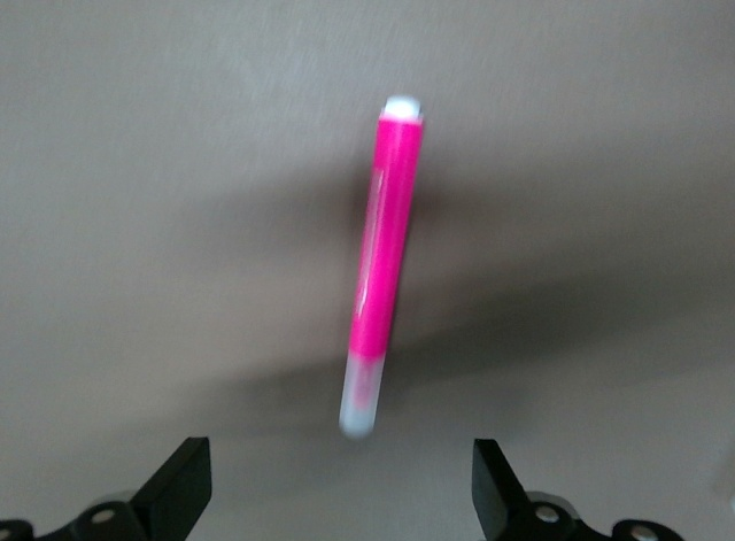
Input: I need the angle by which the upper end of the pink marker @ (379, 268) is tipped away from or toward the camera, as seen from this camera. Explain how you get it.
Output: Ends: upper (405, 96); lower (354, 437)
Axis, lower to upper (right, down, forward): x=0.13, y=-0.94, z=-0.32
Result: Toward the camera by 21 degrees.
